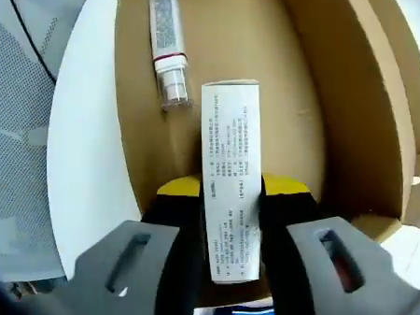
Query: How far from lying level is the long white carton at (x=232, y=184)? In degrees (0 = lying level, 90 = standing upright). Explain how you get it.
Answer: Ends: lower (x=239, y=284); upper (x=226, y=80)
Axis, upper to lower (right, down, forward): (0.05, 0.99, 0.14)
Up: (-0.08, 0.11, -0.99)
Result: 2°
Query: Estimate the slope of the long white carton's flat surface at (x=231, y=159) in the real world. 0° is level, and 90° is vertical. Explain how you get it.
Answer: Normal (right, down, forward): (-0.09, 0.15, -0.98)
Up: (-0.08, 0.11, -0.99)
Result: 3°
